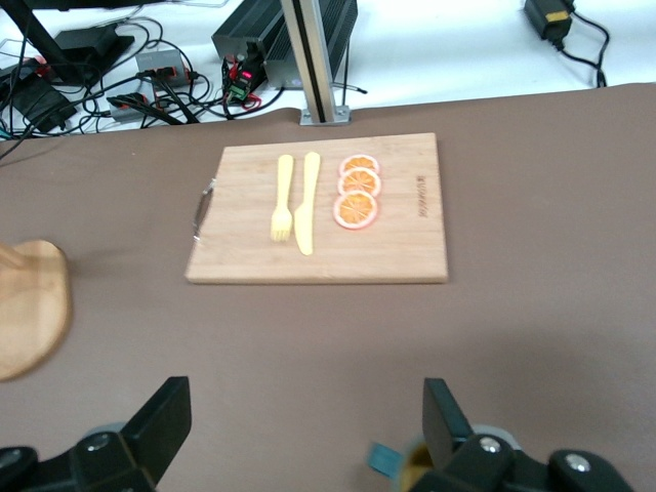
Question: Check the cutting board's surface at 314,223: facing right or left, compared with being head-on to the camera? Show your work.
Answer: Normal (right, down, forward): x=-0.17, y=-0.52, z=-0.84
Result: left

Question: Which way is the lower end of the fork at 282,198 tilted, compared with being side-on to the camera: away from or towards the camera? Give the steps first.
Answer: Ends: lower 279,241; upper 286,154
Axis, upper to lower (right, down, forward): x=0.00, y=0.85, z=-0.52
Result: towards the camera

